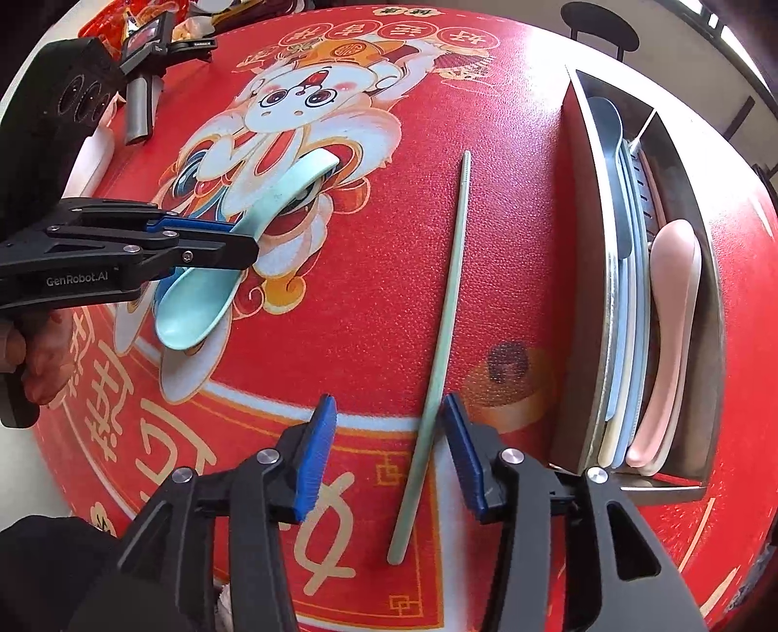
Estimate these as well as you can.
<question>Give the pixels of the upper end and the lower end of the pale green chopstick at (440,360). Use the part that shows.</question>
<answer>(467,150) and (392,564)</answer>
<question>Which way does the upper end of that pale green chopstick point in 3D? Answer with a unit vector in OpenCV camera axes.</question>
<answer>x=0.20, y=-0.95, z=0.23</answer>
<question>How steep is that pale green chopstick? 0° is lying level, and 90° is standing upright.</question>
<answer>1°</answer>
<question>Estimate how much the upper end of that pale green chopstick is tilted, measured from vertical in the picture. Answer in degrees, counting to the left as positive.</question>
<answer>-10</answer>
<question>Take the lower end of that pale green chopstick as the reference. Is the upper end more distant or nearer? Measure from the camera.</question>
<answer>more distant</answer>
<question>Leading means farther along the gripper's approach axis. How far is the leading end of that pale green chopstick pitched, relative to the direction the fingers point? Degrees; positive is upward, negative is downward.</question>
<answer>63</answer>
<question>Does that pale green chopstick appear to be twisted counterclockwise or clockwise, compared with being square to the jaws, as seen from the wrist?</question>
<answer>clockwise</answer>
